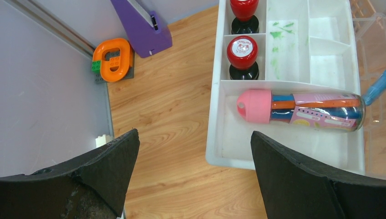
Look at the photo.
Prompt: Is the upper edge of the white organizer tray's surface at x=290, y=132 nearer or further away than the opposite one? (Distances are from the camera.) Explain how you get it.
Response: Normal (right, down, forward): (-0.25, -0.25, -0.94)
Result: Further away.

